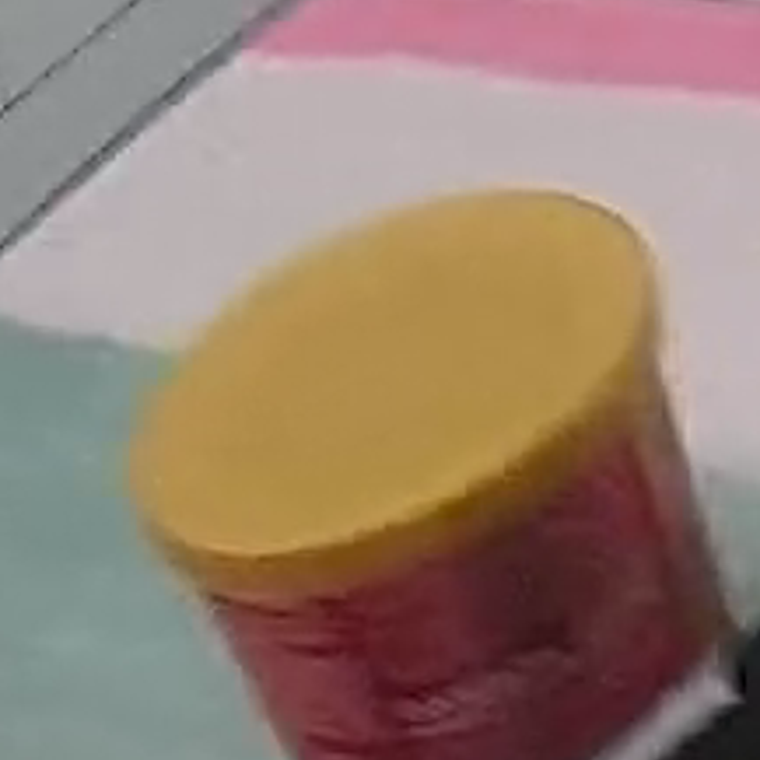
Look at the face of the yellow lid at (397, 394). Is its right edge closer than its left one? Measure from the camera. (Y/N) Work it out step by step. Normal (right, down, forward): x=-0.36, y=-0.75, z=-0.56
Result: Y
